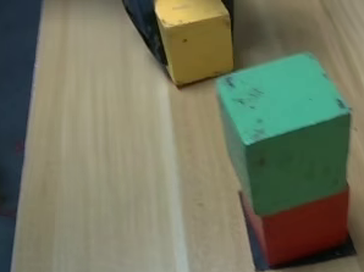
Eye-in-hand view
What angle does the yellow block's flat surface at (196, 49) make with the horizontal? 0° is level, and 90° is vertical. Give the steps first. Normal (right, down, forward): x=0.20, y=0.54, z=-0.82
Up: x=-0.19, y=-0.75, z=-0.64
Result: 85°.
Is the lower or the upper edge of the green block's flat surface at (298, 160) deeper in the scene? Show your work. Normal (right, down, forward): x=0.19, y=0.58, z=-0.79
Result: The lower edge.
